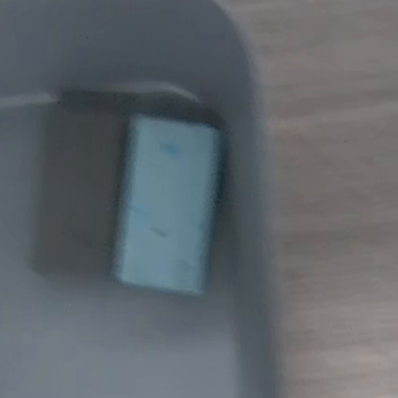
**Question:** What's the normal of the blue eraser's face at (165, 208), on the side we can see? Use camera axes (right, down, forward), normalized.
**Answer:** x=-0.02, y=-0.20, z=-0.98

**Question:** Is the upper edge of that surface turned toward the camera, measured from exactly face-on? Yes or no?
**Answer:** No.

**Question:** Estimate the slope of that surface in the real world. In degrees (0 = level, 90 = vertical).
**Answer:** 0°.

